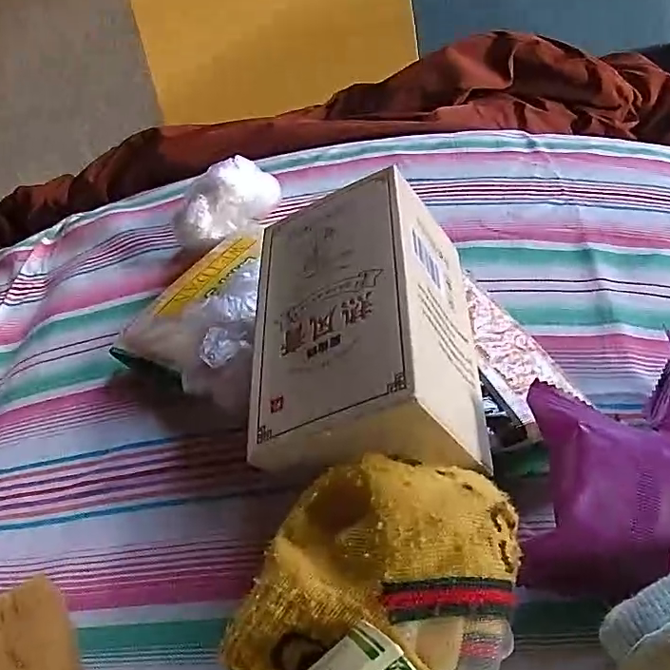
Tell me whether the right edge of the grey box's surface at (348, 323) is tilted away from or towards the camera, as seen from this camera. Towards the camera
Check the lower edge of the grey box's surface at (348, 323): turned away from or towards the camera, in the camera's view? Towards the camera
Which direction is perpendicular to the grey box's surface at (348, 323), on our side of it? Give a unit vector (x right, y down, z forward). x=-0.57, y=-0.50, z=-0.65
